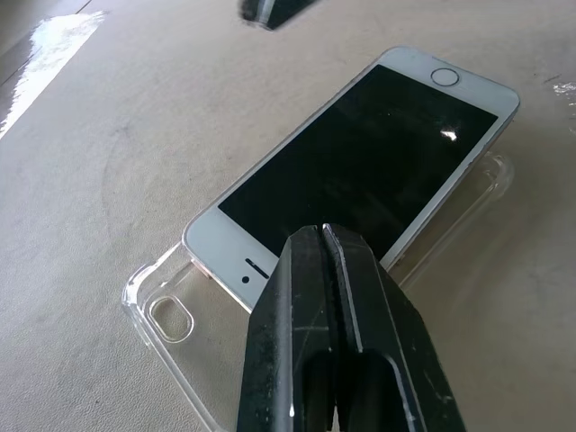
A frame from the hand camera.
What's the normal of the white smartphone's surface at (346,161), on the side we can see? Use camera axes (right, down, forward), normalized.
[-0.13, -0.53, -0.84]
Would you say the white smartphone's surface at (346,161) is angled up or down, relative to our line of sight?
Up
